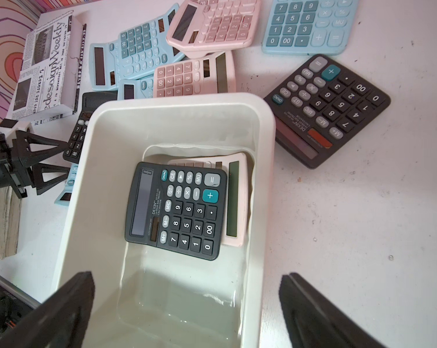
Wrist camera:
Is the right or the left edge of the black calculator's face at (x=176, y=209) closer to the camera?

Right

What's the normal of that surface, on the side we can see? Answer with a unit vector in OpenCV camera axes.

x=-0.14, y=-0.18, z=-0.97

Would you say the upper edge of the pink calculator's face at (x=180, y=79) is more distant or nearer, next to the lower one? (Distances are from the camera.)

More distant

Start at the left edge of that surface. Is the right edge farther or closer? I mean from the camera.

Closer

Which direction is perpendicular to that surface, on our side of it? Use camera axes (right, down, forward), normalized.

x=-0.12, y=-0.19, z=-0.97

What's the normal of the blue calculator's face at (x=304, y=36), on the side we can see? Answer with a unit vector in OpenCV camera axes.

x=-0.24, y=-0.06, z=-0.97

